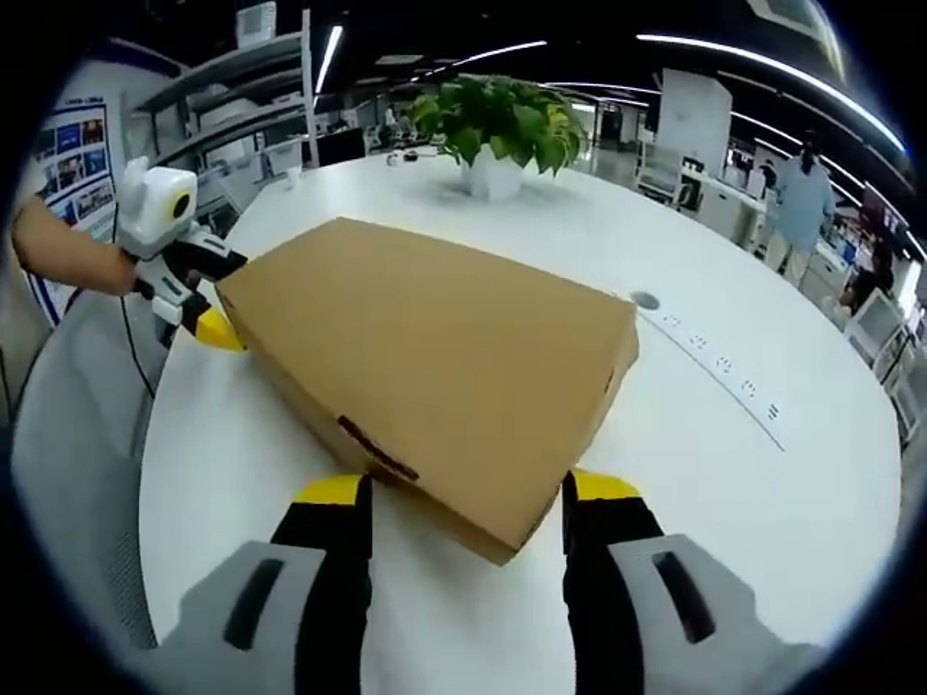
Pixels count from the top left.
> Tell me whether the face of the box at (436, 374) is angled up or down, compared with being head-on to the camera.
Up.
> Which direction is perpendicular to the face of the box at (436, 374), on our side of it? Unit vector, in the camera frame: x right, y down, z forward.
x=-0.02, y=-0.72, z=-0.69
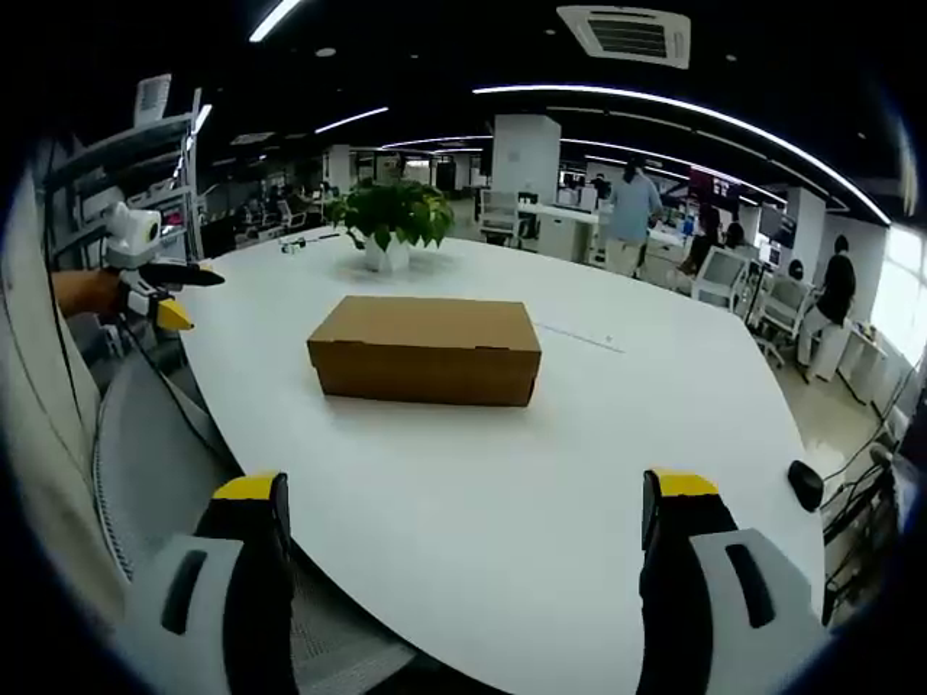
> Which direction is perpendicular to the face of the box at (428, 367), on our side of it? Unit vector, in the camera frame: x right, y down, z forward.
x=-0.03, y=0.55, z=-0.83
